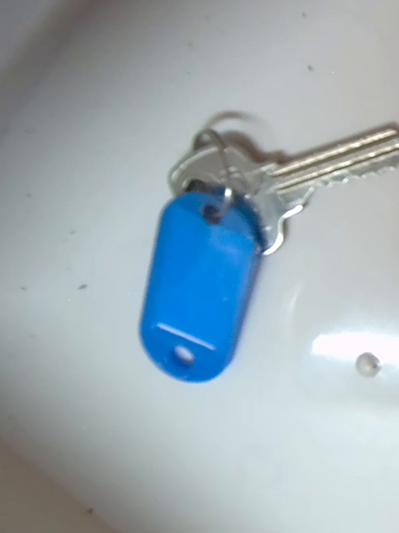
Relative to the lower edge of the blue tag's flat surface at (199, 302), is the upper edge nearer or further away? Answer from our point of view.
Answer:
nearer
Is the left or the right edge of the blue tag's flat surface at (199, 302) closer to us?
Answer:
the right edge
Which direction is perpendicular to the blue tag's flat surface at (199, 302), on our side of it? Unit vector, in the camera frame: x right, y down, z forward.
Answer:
(-0.57, 0.42, -0.70)
